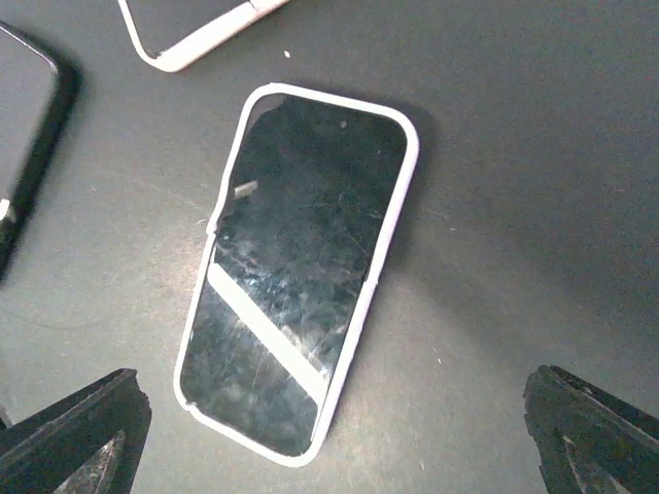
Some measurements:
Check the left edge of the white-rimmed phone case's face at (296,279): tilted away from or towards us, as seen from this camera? Away.
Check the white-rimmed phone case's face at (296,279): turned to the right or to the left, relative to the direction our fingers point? Left.
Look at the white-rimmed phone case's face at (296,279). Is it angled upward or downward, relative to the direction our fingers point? Up.
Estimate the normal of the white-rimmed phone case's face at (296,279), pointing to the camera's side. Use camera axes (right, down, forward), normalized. x=-0.33, y=0.00, z=-0.95
